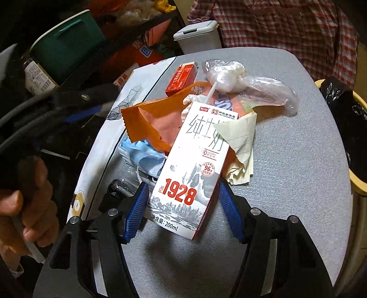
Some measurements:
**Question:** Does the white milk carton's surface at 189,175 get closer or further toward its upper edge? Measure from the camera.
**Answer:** further

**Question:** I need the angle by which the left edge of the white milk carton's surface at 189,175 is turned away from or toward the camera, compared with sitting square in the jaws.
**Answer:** 11 deg away from the camera

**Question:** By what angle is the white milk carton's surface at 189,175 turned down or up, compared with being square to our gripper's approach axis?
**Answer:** 34 deg up

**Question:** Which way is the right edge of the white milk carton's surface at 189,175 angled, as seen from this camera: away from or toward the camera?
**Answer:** toward the camera

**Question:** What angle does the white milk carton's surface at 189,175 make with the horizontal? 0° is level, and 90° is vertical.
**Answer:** 16 deg

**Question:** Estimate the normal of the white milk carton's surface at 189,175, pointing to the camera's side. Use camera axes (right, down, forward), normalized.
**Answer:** [-0.18, -0.32, -0.93]

